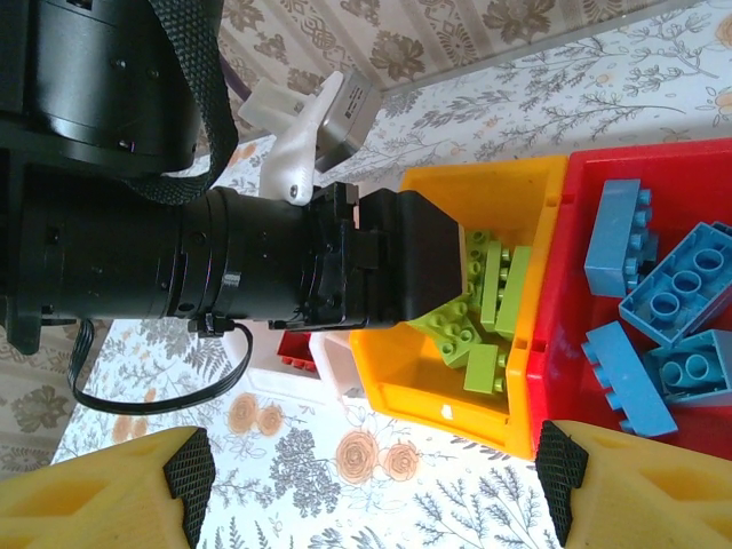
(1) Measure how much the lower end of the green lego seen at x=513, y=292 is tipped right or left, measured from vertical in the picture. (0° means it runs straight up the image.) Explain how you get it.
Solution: Ends: lower x=502, y=338; upper x=523, y=245
Result: 13 degrees left
